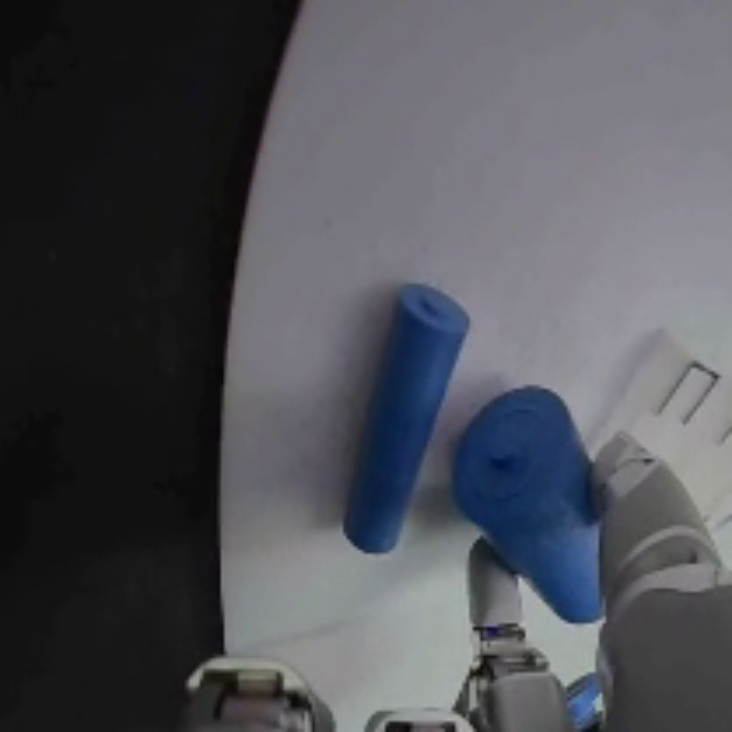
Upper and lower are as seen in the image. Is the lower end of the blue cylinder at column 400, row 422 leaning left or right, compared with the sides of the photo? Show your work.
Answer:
Ends: lower column 367, row 552; upper column 441, row 293
Result: Left
